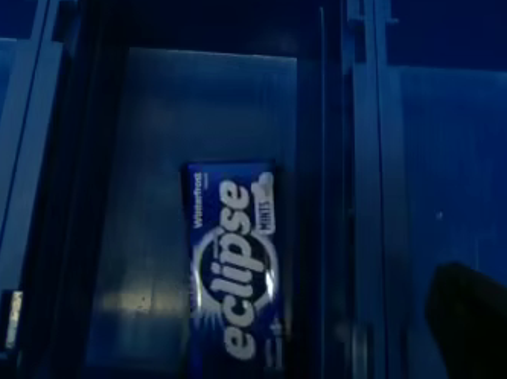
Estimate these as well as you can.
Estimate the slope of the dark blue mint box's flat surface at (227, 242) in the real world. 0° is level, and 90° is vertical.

1°

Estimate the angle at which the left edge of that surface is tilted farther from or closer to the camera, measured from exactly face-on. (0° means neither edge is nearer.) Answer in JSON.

{"direction": "closer", "degrees": 1}

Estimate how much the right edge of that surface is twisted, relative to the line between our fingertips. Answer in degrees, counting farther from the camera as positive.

-2

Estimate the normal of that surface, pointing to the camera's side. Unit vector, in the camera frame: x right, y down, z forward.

x=0.07, y=-0.22, z=-0.97

